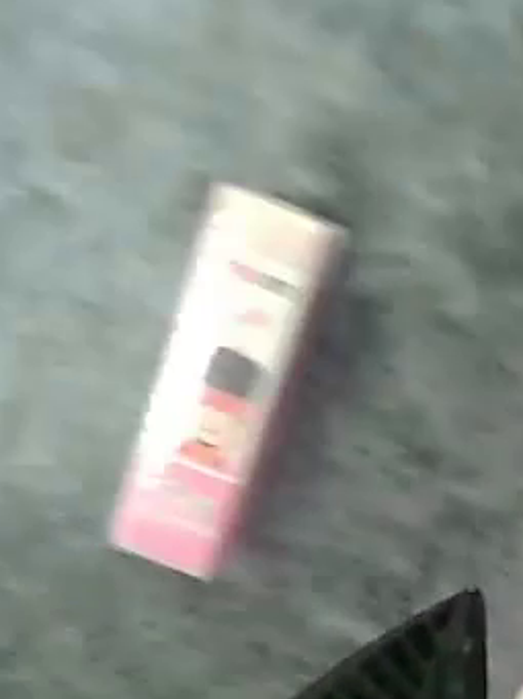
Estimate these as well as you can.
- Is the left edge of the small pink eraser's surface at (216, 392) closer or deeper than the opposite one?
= deeper
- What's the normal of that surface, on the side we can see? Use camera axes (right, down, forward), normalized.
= [-0.29, 0.07, -0.96]
